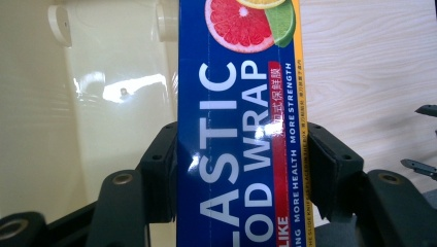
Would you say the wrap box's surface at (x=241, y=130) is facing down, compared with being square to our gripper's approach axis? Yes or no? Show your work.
Normal (right, down, forward): [0.06, -0.14, -0.99]
Fingers: [0.00, -0.30, 0.95]
Result: No.

